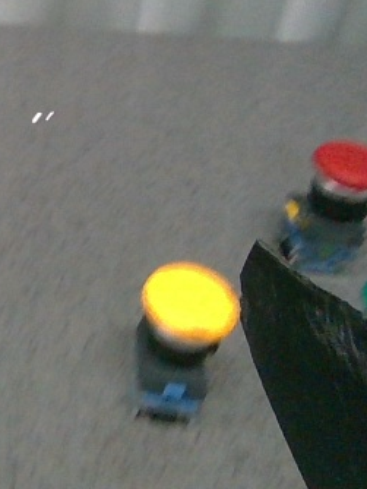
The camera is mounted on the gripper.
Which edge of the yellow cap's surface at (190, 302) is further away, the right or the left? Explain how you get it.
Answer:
Normal (right, down, forward): (0.22, -0.62, -0.75)
Result: Right.
